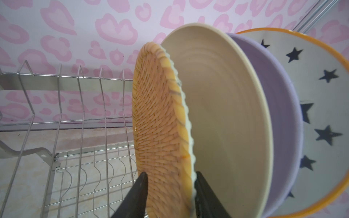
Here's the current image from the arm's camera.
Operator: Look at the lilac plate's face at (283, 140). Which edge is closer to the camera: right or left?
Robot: The right edge
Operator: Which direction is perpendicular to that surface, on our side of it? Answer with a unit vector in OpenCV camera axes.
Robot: x=-0.76, y=-0.08, z=-0.65
